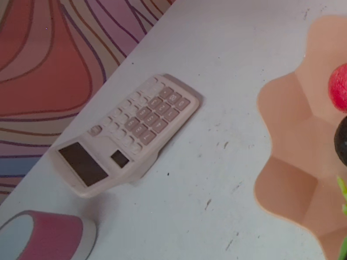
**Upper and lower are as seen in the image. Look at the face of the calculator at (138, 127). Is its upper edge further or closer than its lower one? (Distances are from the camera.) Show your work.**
Normal (right, down, forward): [-0.62, -0.52, -0.59]
Result: further

